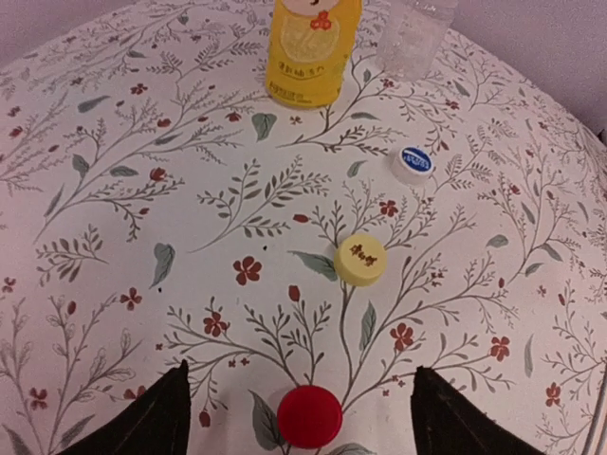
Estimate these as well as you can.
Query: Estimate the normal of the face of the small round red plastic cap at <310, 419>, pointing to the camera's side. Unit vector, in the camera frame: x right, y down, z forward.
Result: x=0.11, y=-0.52, z=-0.85
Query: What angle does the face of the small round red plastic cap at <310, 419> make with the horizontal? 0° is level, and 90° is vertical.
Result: 2°.
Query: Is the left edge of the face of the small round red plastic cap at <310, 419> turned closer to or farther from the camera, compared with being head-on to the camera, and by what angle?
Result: Closer by 8°.
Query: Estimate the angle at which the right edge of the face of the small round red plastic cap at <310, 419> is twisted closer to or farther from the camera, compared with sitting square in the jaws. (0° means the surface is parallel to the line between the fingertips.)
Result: Farther by 6°.
